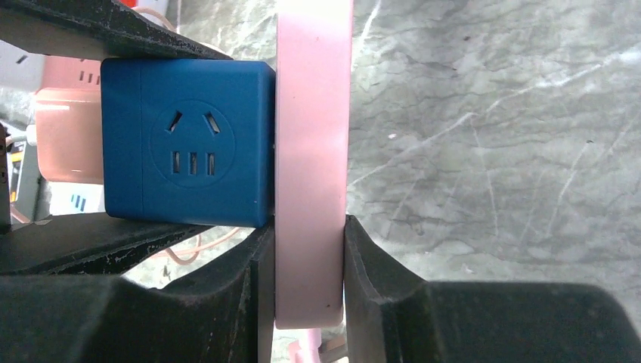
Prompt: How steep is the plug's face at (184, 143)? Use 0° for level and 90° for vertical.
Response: 27 deg

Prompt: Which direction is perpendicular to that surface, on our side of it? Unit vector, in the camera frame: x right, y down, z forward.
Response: [-0.06, 0.14, -0.99]

